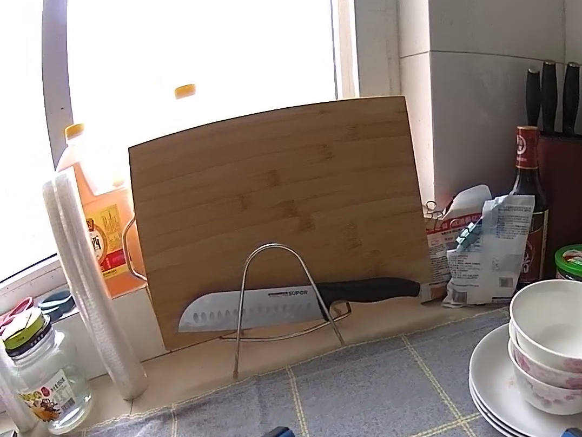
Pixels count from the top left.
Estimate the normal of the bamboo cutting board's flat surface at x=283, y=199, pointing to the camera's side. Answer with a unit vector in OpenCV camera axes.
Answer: [0.07, -0.08, -0.99]
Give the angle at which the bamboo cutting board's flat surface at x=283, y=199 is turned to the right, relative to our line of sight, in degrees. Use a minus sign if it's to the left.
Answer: 3
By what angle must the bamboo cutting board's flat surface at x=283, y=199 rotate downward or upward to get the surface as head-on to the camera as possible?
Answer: turn it 7 degrees down
